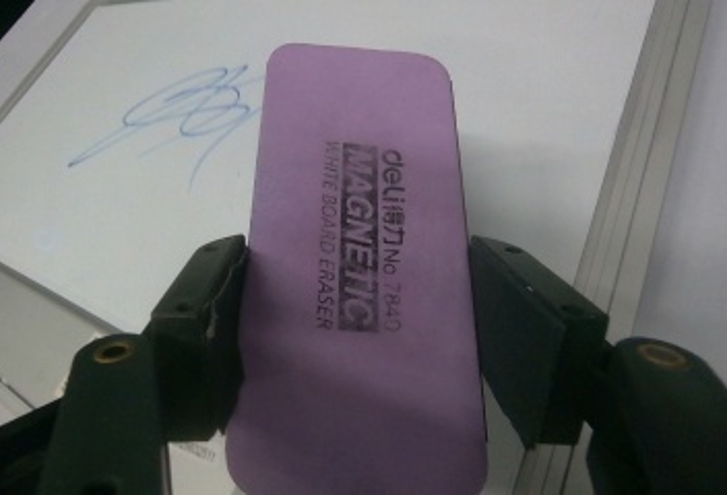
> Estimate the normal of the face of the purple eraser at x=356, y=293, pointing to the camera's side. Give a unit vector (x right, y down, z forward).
x=0.11, y=-0.34, z=-0.94
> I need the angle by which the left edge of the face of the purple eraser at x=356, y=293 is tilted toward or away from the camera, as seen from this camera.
Toward the camera by 6°
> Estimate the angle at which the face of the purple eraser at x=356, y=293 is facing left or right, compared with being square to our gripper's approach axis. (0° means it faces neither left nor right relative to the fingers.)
0°
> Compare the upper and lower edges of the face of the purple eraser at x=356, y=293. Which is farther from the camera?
The upper edge
